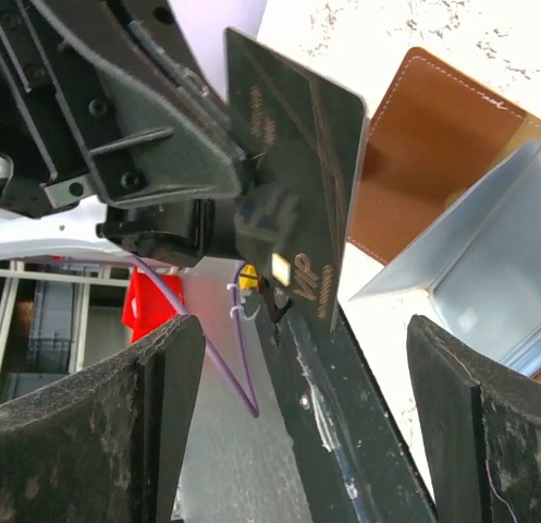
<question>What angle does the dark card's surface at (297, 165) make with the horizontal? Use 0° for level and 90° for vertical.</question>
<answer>31°.</answer>
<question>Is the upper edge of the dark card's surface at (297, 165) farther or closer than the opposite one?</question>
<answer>Closer.</answer>
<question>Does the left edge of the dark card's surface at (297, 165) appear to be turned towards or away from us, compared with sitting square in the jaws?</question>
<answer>Away.</answer>
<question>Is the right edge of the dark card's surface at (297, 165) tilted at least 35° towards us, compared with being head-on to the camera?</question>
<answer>Yes.</answer>
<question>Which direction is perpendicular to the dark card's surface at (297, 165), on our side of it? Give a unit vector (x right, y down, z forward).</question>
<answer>(-0.78, 0.43, -0.45)</answer>
